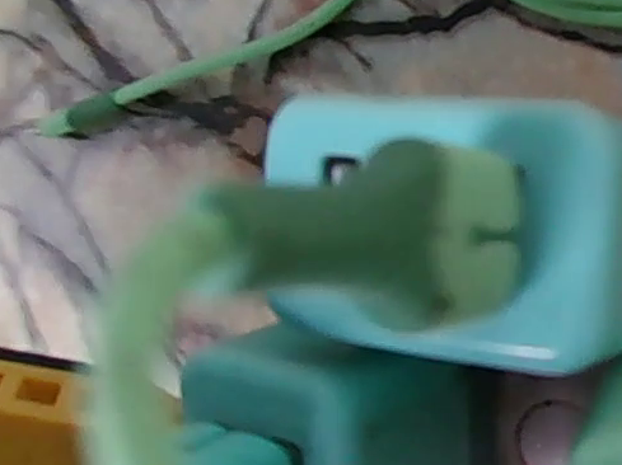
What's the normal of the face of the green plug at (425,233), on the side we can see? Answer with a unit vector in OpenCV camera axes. [0.68, 0.10, -0.73]
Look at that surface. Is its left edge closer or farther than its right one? Closer
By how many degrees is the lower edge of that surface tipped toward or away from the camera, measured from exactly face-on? Away by 8°
